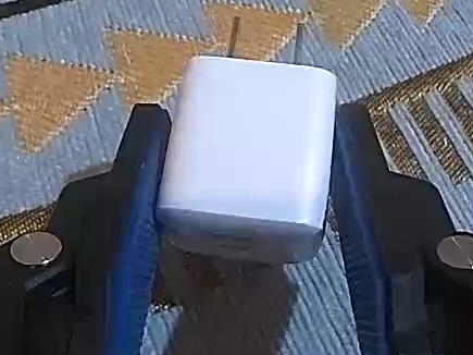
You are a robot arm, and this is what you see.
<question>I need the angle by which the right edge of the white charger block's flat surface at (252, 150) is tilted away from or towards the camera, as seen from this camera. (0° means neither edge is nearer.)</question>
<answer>4 deg away.</answer>
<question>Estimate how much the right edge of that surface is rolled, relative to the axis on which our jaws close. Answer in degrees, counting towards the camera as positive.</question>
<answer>-2</answer>
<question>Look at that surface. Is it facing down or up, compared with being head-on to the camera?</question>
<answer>Up.</answer>
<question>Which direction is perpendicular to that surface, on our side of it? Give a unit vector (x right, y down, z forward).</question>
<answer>x=0.04, y=-0.31, z=-0.95</answer>
